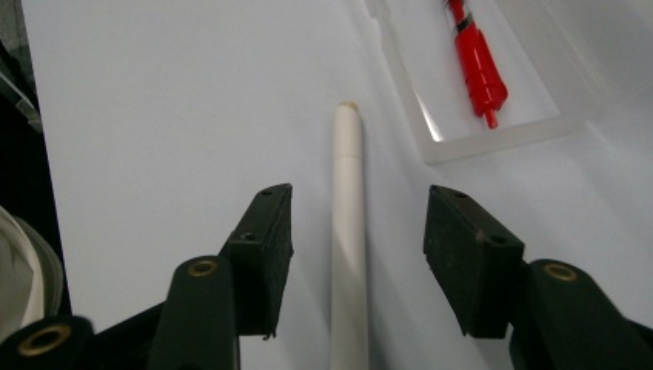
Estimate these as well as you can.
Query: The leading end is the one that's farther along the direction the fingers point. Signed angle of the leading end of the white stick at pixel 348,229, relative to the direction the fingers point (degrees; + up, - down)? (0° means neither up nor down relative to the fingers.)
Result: 50
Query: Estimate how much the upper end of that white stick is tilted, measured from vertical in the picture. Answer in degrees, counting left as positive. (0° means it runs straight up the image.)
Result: 0
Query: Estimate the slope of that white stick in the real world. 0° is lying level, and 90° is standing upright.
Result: 1°
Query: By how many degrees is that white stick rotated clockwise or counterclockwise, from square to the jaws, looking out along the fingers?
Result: 2° clockwise
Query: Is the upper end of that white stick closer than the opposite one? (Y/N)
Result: N
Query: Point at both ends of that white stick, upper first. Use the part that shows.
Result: 348,102 and 347,369
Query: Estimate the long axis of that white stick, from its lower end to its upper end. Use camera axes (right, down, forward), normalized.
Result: [0.03, -0.92, 0.39]
